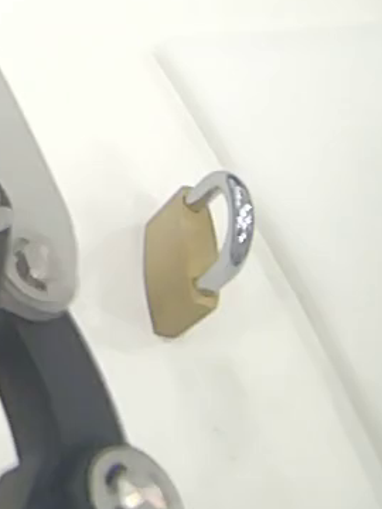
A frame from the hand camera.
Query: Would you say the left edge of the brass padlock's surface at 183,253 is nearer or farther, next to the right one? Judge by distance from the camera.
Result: farther
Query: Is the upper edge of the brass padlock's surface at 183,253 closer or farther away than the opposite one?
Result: farther away
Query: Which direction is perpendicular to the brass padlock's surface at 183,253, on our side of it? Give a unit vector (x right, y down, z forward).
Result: x=-0.88, y=-0.17, z=-0.43
